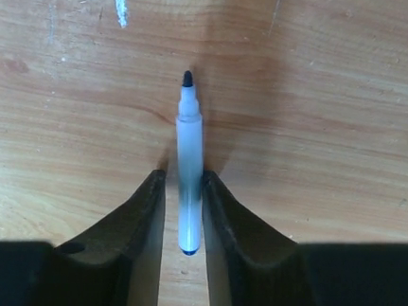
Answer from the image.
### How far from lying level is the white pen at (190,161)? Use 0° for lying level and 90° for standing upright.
4 degrees

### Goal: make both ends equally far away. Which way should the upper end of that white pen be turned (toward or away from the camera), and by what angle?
Turn it 37 degrees away from the camera

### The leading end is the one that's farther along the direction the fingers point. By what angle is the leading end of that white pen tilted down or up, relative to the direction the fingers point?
70 degrees up

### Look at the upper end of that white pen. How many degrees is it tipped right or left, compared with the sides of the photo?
1 degree left

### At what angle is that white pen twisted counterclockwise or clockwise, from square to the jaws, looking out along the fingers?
1 degree counterclockwise

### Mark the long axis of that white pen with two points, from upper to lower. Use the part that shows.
(188,71) and (191,254)

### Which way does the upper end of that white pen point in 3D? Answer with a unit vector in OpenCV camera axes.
[0.00, -0.84, -0.55]

